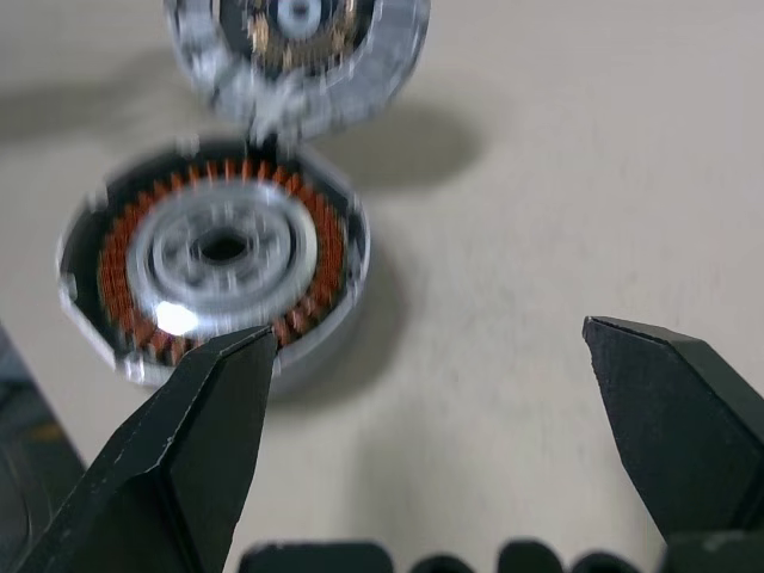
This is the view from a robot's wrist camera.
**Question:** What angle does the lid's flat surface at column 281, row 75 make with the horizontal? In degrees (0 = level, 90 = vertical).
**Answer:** 27°

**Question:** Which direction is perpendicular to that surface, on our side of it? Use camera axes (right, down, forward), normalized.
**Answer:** [0.04, -0.04, -1.00]

